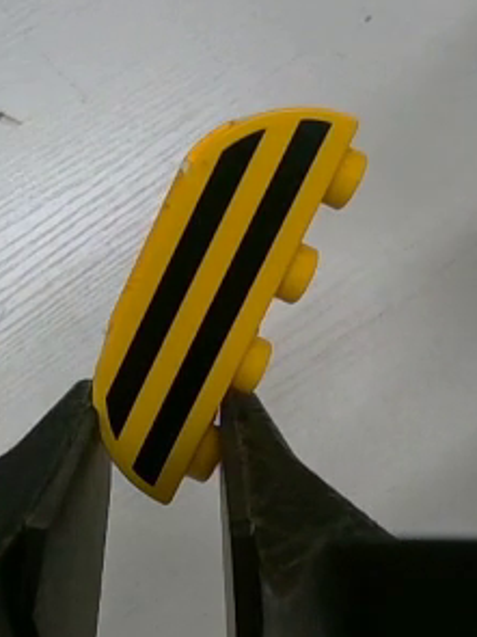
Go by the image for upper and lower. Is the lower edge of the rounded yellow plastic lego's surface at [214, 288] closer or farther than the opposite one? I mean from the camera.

farther

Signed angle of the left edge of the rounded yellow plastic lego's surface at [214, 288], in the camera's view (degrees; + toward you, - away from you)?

2

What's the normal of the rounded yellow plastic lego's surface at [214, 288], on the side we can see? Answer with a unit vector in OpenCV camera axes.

[0.06, 0.21, -0.98]

